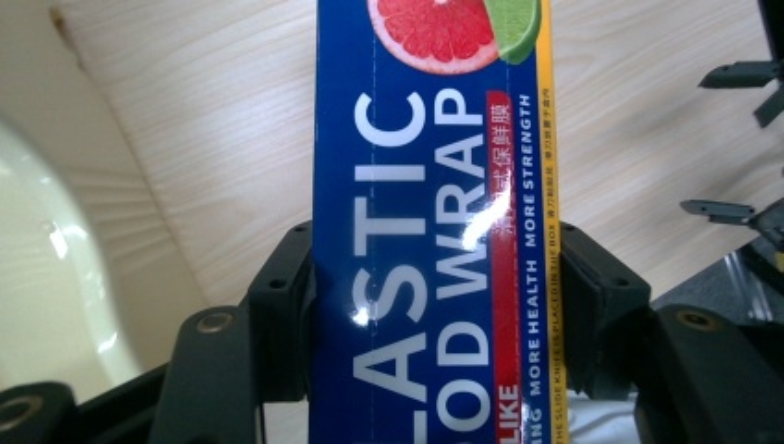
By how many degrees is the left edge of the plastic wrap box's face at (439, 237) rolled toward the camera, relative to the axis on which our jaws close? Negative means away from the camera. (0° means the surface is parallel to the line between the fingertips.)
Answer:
1
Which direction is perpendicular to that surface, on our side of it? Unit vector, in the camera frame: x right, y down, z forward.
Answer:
[0.02, -0.11, -0.99]
